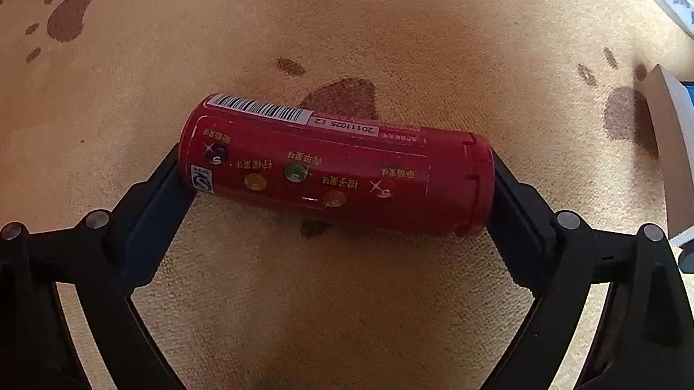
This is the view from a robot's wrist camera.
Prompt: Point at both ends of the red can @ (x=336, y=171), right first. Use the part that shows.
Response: (x=493, y=196) and (x=183, y=129)

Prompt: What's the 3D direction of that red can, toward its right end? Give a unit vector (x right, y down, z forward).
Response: x=0.98, y=0.22, z=0.00

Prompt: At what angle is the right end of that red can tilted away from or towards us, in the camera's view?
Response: 3° towards.

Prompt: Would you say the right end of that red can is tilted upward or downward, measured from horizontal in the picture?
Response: Down.

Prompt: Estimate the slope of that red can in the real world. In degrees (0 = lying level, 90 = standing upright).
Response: 1°.

